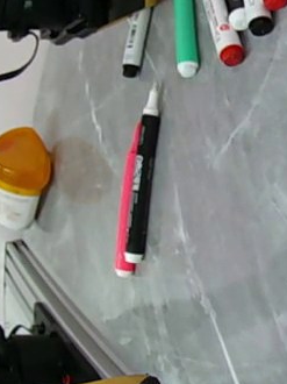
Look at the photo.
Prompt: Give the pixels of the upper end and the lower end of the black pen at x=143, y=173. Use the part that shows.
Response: x=156, y=84 and x=136, y=263

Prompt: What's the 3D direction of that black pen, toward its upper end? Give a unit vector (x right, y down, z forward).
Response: [0.12, -0.99, -0.02]

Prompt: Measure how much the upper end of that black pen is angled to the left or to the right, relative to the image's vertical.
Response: 7° right

